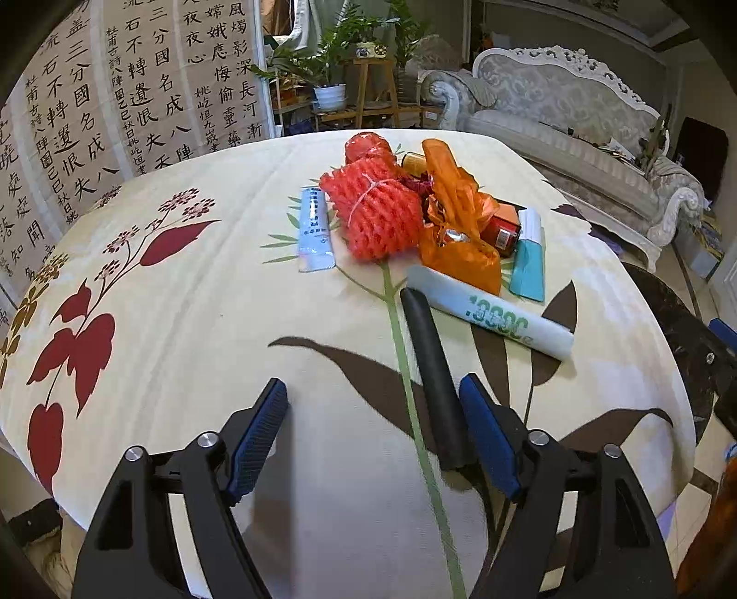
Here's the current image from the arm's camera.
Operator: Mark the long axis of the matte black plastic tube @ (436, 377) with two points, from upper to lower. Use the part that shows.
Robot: (409, 286) and (458, 468)
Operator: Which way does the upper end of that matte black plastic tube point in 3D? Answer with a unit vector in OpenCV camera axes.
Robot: [-0.12, -0.74, 0.66]
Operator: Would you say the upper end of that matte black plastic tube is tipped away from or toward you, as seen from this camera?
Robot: away
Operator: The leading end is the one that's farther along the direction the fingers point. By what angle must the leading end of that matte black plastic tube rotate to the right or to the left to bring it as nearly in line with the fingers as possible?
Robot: turn it right by 9 degrees
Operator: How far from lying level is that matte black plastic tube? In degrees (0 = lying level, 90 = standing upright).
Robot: 0 degrees
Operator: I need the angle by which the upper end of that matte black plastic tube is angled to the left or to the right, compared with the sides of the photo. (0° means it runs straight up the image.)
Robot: left by 15 degrees
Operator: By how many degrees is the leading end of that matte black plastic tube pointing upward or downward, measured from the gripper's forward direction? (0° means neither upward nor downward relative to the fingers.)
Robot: up by 35 degrees
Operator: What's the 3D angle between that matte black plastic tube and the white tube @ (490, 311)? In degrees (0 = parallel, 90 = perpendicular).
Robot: 51 degrees
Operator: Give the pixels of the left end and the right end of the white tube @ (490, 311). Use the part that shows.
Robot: (405, 274) and (572, 351)
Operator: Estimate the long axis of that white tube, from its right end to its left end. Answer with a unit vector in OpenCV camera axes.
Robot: [-0.85, -0.39, 0.35]
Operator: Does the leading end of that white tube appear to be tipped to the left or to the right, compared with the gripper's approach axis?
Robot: left
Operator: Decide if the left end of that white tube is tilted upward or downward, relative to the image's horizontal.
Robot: up
